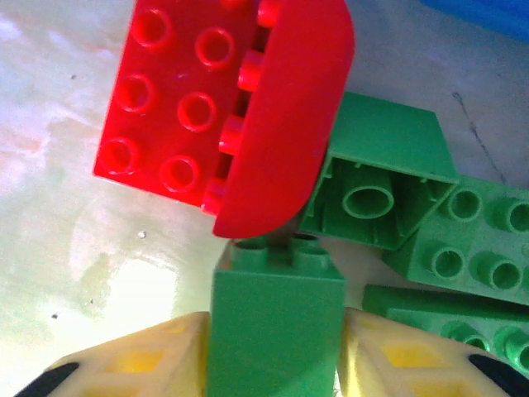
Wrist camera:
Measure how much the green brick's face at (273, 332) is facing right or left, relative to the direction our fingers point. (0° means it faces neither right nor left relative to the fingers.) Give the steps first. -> Normal (right, down, forward): x=-0.02, y=0.09, z=-1.00
Fingers: x=0.01, y=-0.42, z=0.91
Result: 0 deg
